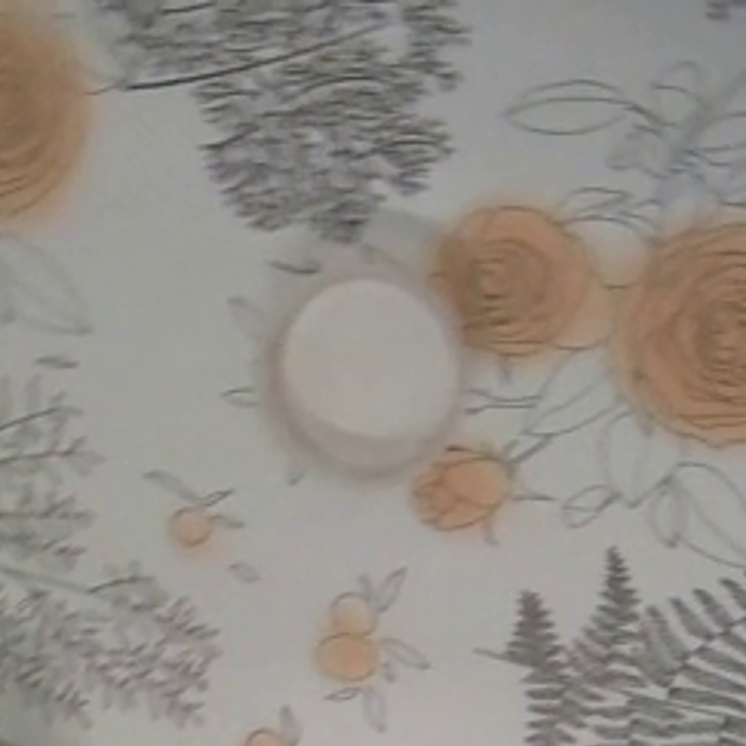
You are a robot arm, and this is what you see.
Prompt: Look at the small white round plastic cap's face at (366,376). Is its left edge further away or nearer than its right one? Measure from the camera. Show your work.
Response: Normal (right, down, forward): x=-0.21, y=0.13, z=-0.97
Result: further away

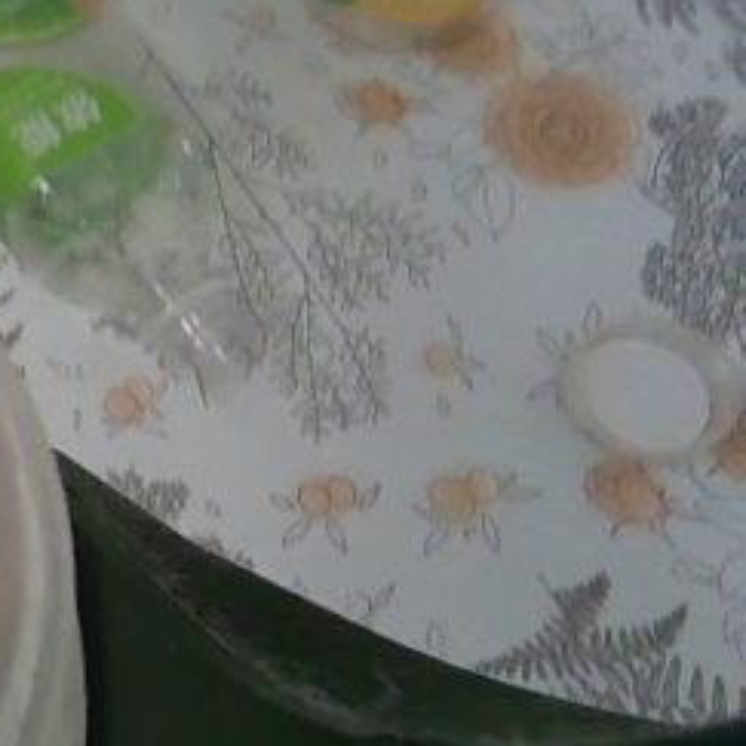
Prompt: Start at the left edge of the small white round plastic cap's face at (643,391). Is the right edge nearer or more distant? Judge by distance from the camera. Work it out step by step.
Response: Normal (right, down, forward): x=0.21, y=-0.34, z=-0.92
Result: more distant

